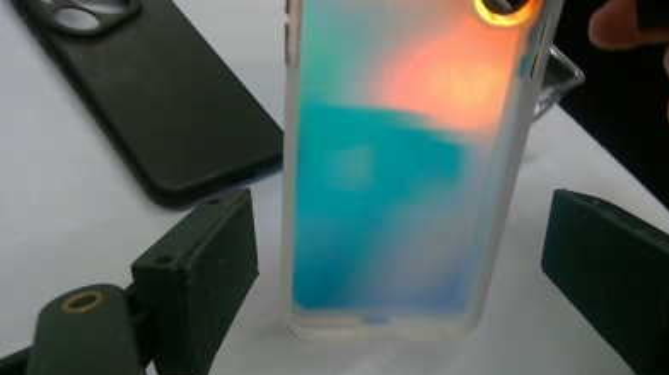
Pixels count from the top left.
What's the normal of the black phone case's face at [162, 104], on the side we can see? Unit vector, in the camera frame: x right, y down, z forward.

x=0.36, y=-0.58, z=-0.73

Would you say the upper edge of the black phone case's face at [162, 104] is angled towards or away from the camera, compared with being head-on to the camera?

away

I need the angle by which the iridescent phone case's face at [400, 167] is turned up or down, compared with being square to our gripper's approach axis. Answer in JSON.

{"direction": "down", "degrees": 4}

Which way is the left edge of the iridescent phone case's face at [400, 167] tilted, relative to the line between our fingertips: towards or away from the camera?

towards

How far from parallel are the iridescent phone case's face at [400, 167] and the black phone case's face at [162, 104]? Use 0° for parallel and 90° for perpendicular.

57 degrees

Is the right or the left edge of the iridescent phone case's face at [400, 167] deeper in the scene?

right

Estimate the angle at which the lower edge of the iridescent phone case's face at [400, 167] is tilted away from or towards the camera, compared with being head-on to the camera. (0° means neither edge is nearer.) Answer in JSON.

{"direction": "away", "degrees": 16}

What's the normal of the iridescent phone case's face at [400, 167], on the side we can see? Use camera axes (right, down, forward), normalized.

x=0.09, y=0.31, z=-0.95

